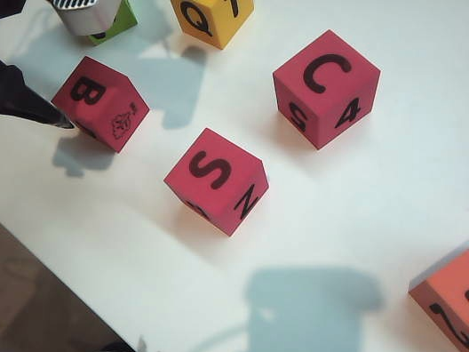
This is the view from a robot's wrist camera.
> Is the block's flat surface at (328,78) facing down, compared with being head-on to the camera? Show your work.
Normal (right, down, forward): (-0.19, -0.37, -0.91)
Result: No.
